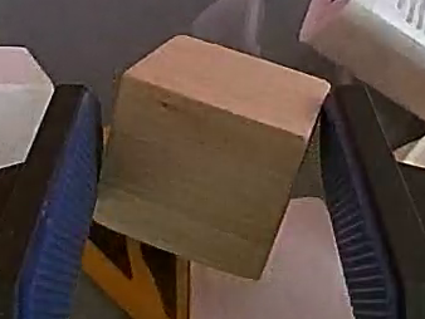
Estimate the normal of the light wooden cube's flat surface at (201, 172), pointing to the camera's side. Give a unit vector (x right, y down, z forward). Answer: x=-0.34, y=0.44, z=-0.83
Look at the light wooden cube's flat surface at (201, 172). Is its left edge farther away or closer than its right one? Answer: Farther away
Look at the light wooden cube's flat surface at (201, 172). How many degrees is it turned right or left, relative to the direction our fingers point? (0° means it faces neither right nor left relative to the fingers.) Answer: 20° left
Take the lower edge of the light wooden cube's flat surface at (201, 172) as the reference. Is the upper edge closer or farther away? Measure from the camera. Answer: Closer
